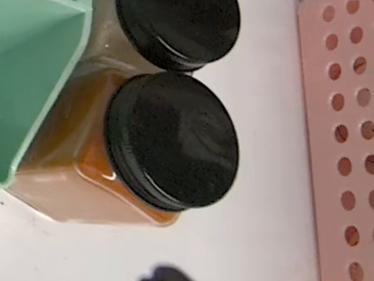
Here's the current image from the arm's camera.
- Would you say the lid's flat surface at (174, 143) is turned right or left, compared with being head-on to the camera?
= right
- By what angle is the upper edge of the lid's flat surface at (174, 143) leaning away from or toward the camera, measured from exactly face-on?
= 7° away
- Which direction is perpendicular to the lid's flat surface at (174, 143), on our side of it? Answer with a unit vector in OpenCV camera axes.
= x=0.56, y=-0.11, z=-0.82
